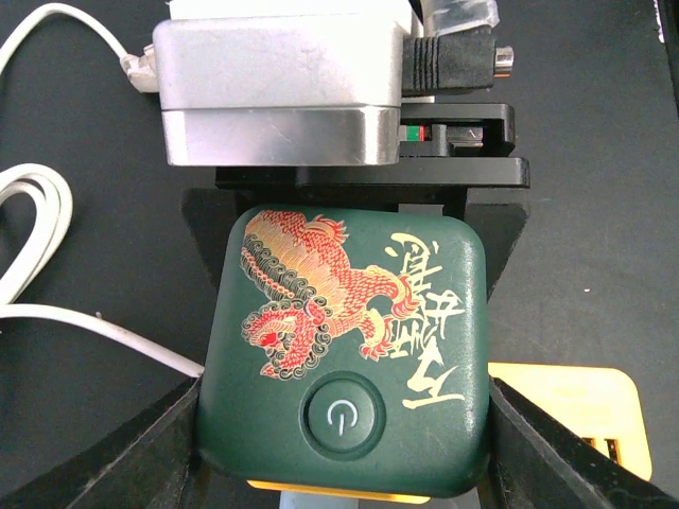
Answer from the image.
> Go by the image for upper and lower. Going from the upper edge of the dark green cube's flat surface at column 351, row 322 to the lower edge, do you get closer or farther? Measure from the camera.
Closer
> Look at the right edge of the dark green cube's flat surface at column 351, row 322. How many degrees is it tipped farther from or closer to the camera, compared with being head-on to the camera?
Farther by 1°
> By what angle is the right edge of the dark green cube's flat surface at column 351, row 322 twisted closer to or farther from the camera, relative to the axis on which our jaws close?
0°
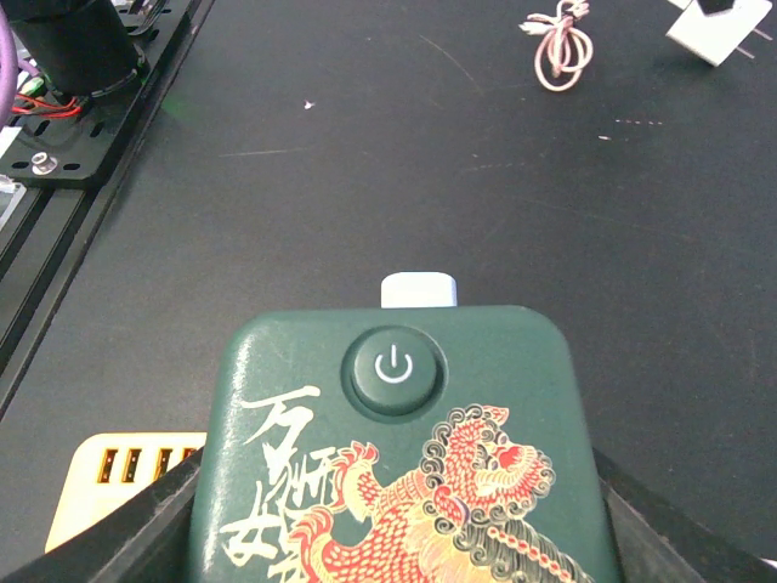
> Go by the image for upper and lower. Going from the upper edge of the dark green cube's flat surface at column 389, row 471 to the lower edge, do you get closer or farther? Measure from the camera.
Closer
